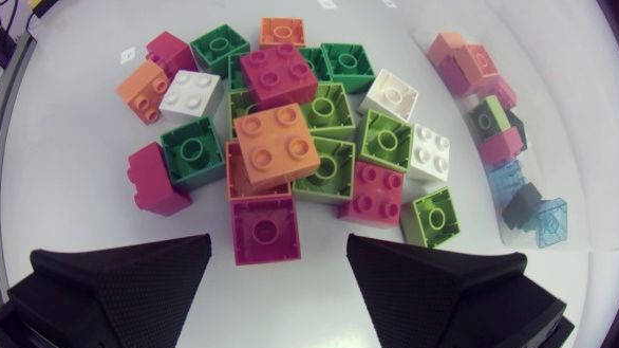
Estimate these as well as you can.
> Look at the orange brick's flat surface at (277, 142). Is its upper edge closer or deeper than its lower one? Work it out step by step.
Normal (right, down, forward): [0.12, -0.27, -0.95]
Result: deeper
